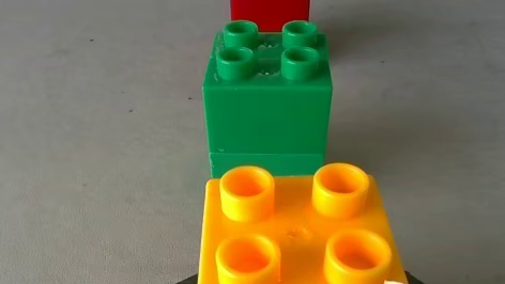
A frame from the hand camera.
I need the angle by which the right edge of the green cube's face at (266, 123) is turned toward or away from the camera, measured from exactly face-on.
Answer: toward the camera by 2 degrees
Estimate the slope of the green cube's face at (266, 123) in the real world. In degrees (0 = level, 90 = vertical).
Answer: 89 degrees
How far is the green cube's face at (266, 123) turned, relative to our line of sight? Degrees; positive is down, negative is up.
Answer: 34
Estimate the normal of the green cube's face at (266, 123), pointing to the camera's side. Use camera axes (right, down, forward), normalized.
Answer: x=-0.05, y=0.59, z=-0.81
